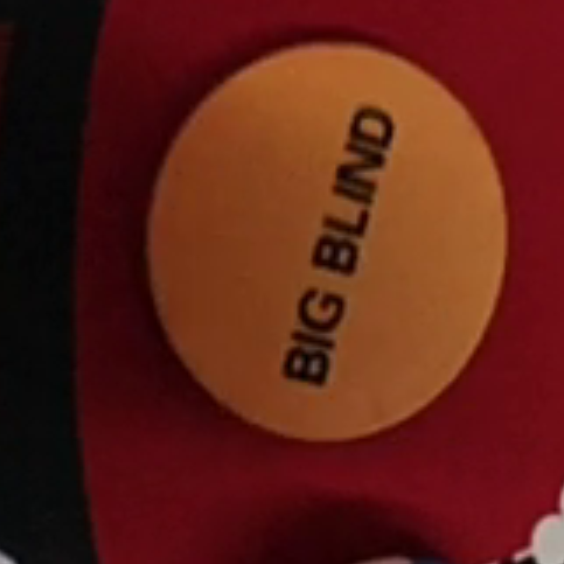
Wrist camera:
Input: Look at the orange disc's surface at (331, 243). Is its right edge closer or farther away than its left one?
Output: Farther away.
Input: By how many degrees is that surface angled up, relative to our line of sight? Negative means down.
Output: -3
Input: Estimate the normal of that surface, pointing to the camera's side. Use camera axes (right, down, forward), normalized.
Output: [0.36, 0.07, -0.93]
